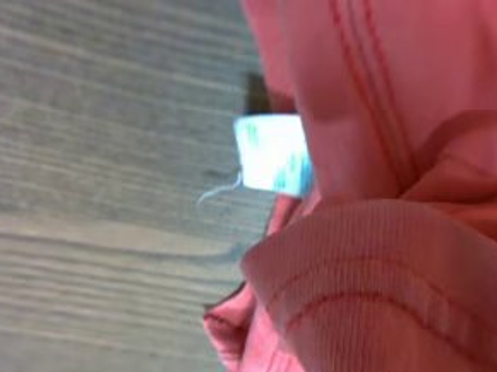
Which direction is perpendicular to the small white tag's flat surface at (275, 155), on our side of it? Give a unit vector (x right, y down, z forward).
[-0.37, 0.58, -0.73]
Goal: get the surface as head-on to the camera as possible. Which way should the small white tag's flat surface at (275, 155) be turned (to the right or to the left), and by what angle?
turn it 24 degrees right
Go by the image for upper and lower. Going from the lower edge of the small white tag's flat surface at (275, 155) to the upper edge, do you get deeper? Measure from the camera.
no
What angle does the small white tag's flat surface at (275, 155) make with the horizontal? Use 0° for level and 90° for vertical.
6 degrees
